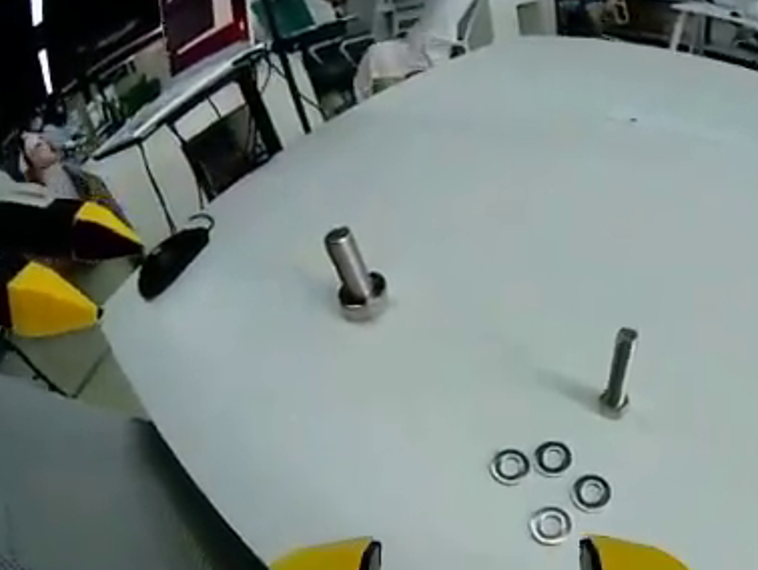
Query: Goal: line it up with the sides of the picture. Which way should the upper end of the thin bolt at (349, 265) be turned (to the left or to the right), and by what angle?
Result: Turn it right by 23°
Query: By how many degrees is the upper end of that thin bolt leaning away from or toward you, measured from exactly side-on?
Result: Toward by 32°
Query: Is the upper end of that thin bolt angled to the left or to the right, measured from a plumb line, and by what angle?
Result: Right by 1°
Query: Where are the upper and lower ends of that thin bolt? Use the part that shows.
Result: (334, 229) and (365, 301)
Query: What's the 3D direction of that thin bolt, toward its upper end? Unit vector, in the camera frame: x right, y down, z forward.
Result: x=-0.30, y=-0.75, z=-0.58
